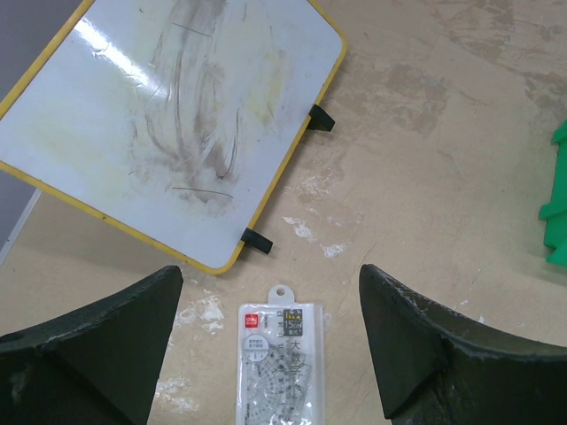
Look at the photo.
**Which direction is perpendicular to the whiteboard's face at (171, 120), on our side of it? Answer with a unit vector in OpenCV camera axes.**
x=0.50, y=0.02, z=-0.87

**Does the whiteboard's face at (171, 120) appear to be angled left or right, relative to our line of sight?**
Right.

